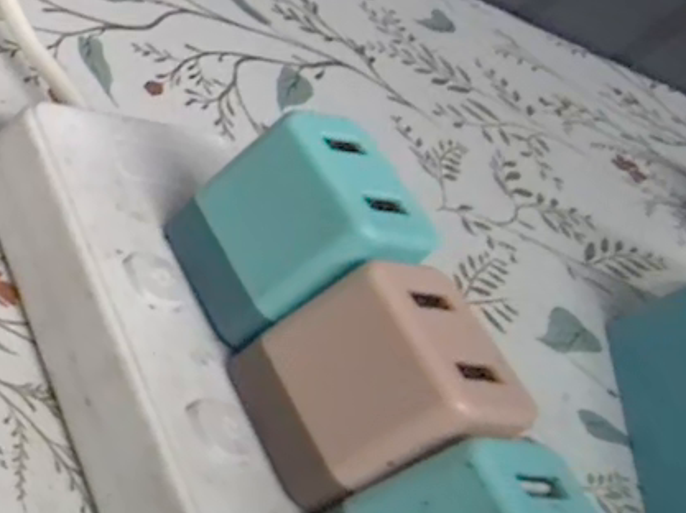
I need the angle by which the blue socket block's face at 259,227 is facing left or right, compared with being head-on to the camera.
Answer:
41 degrees left
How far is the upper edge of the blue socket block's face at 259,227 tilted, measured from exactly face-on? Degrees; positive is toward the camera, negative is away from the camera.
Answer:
-6
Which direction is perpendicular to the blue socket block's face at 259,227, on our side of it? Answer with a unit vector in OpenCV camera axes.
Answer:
(-0.61, -0.07, -0.79)
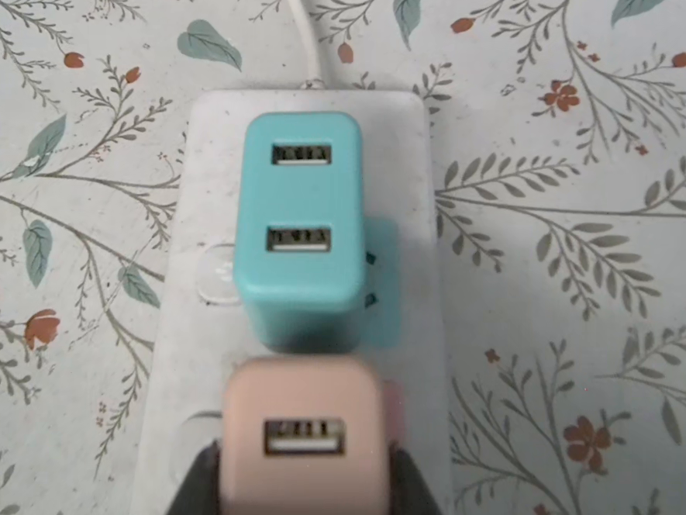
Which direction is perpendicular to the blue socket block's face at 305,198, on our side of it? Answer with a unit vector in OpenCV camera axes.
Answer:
(0.01, -0.32, -0.95)
